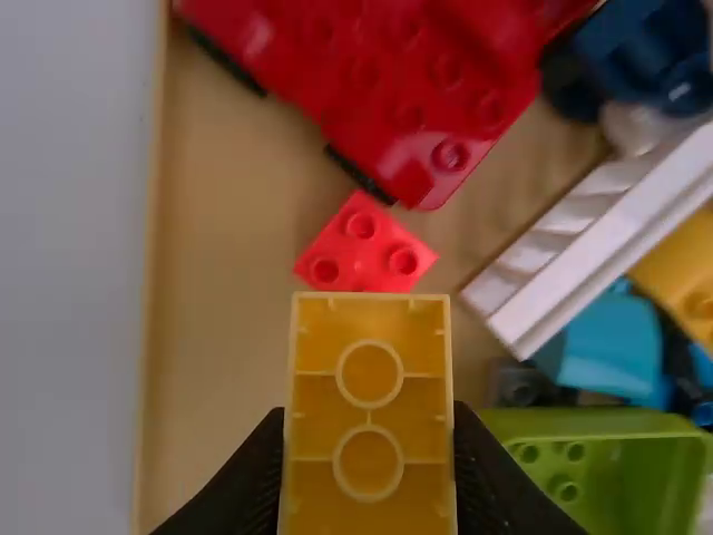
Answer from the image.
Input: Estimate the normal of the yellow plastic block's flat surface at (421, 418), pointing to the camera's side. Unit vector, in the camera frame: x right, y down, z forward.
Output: [-0.04, -0.26, -0.97]
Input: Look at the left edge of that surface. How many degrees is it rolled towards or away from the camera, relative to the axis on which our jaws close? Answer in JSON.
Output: {"direction": "away", "degrees": 1}
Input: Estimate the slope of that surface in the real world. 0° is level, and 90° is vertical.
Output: 27 degrees
